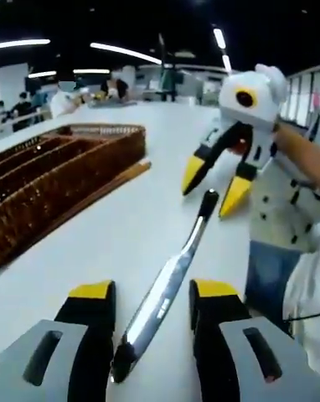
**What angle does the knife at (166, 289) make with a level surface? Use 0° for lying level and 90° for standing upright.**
1 deg.

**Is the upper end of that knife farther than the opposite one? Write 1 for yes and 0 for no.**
1

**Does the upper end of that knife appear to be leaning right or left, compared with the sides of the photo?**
Right.

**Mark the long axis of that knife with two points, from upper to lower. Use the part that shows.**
(214, 190) and (105, 377)

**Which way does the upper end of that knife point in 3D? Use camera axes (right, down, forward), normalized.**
(0.44, -0.50, 0.75)

